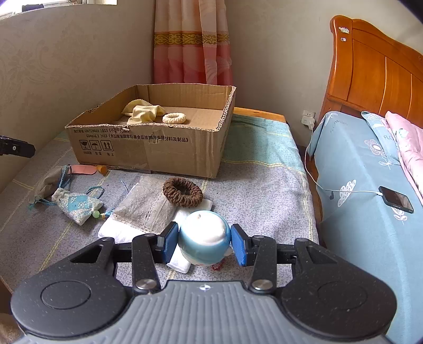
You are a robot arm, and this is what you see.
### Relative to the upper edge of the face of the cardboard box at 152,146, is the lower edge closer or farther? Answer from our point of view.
farther

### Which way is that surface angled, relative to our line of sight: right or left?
left

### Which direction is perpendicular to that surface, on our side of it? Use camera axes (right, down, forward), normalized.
(-0.16, 0.62, -0.77)

